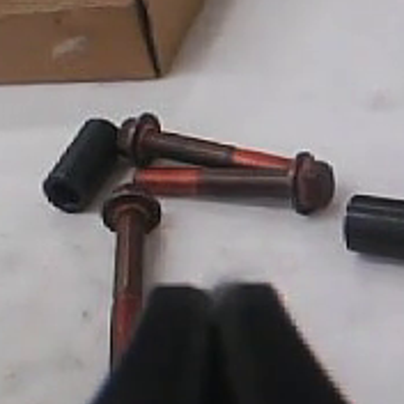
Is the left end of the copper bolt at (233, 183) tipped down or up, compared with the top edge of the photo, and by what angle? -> up by 1°
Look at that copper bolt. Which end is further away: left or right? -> left
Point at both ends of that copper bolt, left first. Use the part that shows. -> (134, 182) and (334, 185)
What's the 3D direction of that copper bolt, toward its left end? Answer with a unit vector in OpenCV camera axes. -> x=-0.85, y=-0.02, z=0.53
